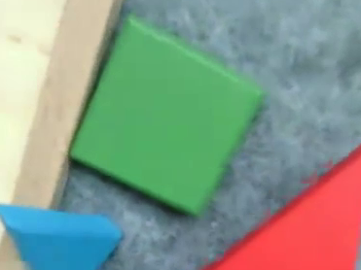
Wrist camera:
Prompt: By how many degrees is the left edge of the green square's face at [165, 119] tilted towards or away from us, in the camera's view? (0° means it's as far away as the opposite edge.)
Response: 7 deg away

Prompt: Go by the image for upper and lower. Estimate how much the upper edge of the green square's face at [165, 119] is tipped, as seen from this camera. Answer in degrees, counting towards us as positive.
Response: 7

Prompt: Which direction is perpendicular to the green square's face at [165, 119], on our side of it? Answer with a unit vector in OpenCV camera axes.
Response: (-0.09, 0.15, -0.99)

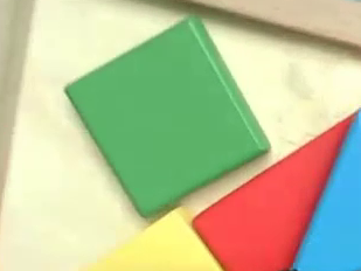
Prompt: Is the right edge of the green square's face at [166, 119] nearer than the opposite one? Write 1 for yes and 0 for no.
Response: 1

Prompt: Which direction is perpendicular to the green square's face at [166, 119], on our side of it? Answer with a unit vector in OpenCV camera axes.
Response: (-0.27, 0.07, -0.96)

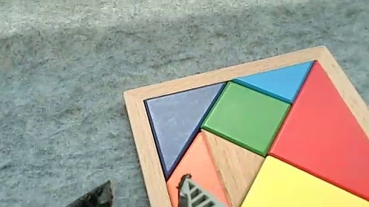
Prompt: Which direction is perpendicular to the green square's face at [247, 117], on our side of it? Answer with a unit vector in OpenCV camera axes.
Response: (0.01, -0.59, -0.81)

